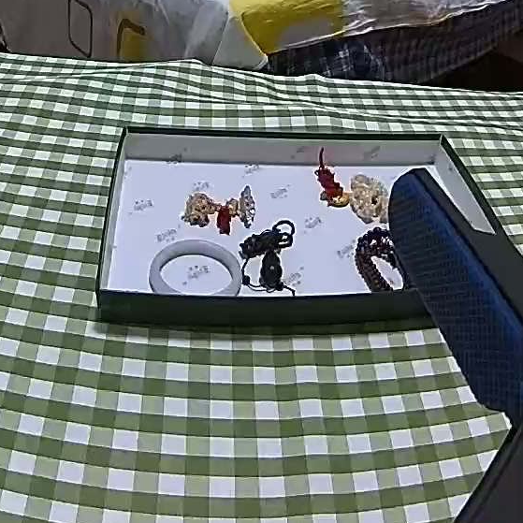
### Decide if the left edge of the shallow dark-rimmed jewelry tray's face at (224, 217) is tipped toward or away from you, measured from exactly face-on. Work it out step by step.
Normal (right, down, forward): (0.14, -0.69, -0.71)
Result: toward me

